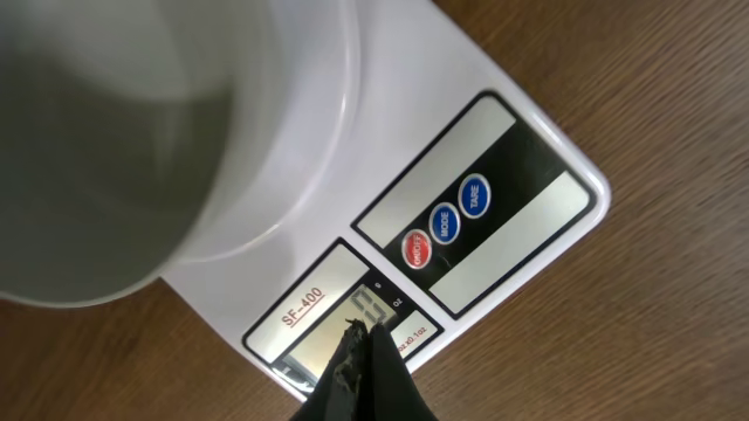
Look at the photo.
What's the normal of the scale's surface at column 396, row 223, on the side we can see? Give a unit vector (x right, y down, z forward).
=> x=-0.12, y=0.28, z=-0.95
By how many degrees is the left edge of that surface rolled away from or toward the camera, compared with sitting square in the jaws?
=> away by 7 degrees
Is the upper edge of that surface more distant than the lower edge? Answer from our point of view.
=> no
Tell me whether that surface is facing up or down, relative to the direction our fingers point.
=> up
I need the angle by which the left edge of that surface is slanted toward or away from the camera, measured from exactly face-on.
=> away by 4 degrees
